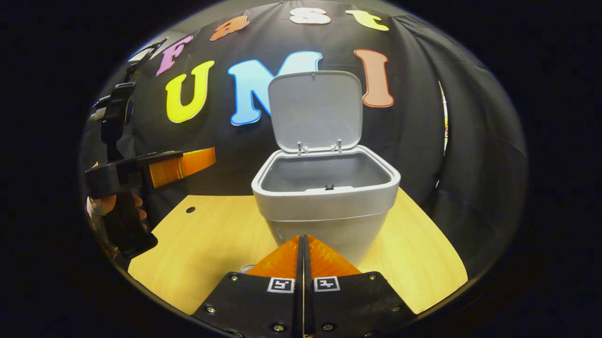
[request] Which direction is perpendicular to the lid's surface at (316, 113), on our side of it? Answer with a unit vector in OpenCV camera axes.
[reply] x=-0.05, y=0.51, z=-0.86
